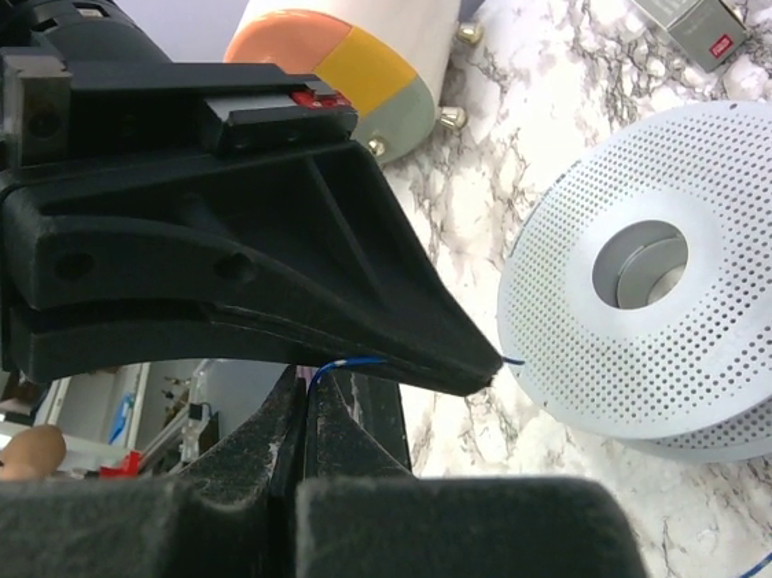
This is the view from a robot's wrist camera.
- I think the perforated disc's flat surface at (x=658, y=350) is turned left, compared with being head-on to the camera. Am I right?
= Yes.
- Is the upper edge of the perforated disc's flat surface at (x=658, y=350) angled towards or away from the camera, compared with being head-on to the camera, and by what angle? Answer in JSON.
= {"direction": "away", "degrees": 18}
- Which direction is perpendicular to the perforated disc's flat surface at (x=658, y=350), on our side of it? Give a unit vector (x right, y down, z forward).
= x=-0.77, y=-0.35, z=-0.54
